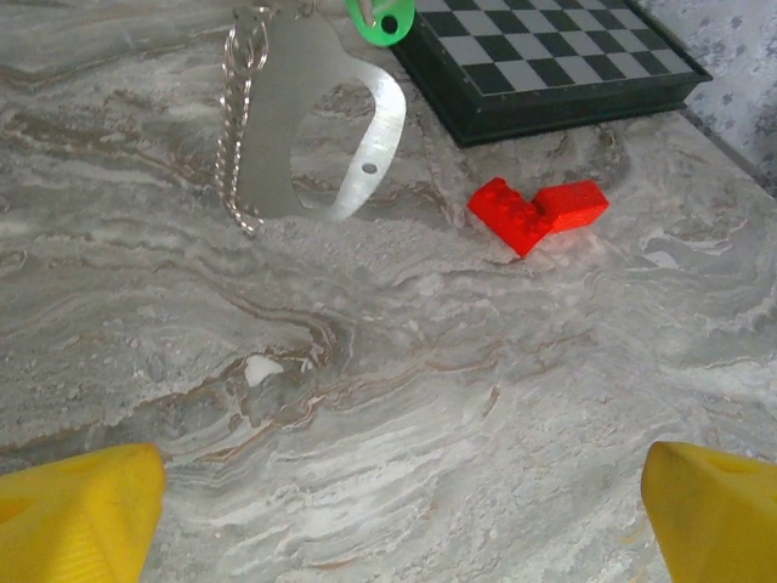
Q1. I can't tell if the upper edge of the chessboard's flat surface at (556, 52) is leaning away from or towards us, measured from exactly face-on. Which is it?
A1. away from us

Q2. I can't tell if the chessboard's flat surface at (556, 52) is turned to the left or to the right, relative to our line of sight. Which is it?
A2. to the right

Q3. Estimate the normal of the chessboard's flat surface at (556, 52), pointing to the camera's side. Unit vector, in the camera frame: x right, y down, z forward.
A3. [0.26, -0.49, -0.83]

